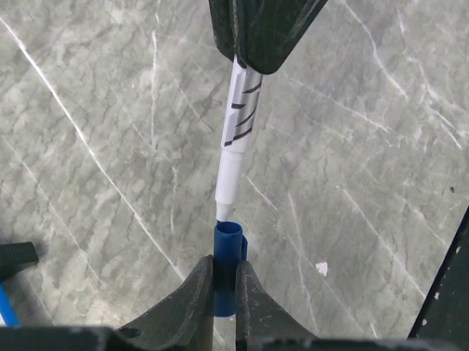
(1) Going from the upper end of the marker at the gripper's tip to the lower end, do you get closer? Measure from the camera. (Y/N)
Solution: N
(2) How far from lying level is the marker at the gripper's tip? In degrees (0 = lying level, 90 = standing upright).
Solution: 45°.
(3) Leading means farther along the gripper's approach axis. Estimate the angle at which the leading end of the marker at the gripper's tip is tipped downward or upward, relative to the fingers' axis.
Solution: 72° up.
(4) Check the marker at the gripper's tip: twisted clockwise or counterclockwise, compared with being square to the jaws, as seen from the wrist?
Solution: CW.
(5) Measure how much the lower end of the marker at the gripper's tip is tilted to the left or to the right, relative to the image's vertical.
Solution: 11° left.
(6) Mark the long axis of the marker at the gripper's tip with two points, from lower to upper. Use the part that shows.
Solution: [220, 221] and [250, 60]
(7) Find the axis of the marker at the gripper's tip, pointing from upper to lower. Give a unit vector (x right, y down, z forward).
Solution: (-0.18, 0.89, 0.42)
